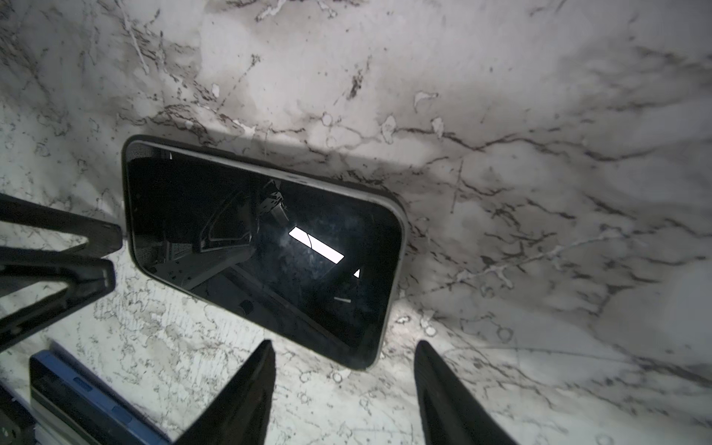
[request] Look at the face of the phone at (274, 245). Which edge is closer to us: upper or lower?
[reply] the upper edge
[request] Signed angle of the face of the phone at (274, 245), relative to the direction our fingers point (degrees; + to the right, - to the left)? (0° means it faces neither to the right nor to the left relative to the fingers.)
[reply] -18
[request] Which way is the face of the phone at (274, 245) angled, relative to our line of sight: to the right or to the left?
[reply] to the left
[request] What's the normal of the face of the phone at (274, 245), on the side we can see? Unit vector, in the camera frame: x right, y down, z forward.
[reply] (-0.25, 0.26, -0.93)
